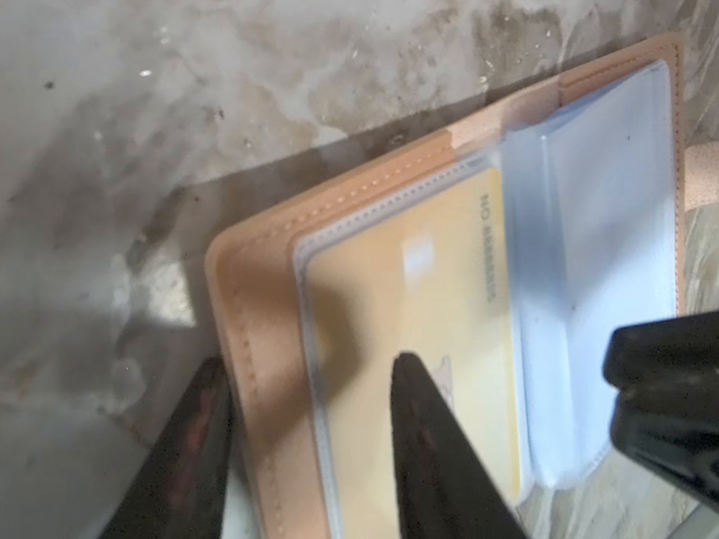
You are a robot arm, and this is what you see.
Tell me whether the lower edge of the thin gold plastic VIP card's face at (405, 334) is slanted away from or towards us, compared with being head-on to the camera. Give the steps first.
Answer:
Normal (right, down, forward): x=0.61, y=0.31, z=-0.73
Result: Away
